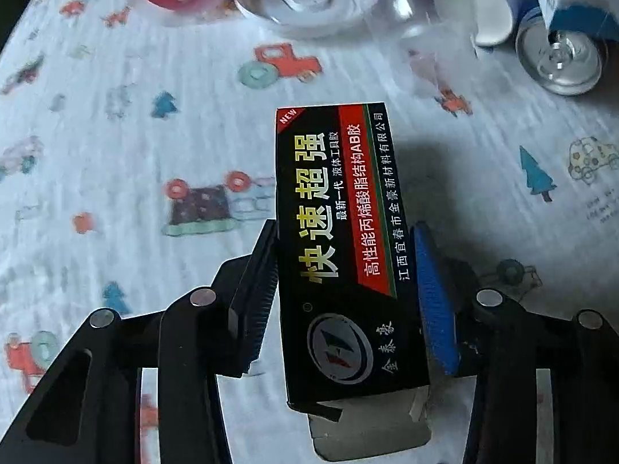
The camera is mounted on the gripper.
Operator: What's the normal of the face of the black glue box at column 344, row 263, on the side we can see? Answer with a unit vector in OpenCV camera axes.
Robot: x=-0.05, y=-0.28, z=-0.96
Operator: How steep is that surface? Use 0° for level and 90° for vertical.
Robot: 1 degree
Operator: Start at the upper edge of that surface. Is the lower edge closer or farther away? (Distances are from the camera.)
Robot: Closer
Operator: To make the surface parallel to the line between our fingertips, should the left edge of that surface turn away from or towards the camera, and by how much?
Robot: Turn it 2 degrees away from the camera
